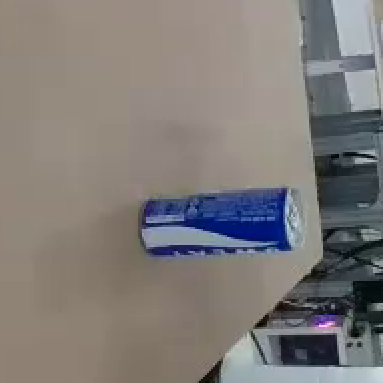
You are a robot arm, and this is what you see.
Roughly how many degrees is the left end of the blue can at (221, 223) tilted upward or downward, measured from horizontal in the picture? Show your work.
Ends: left (141, 232); right (300, 215)
Result: down by 6°
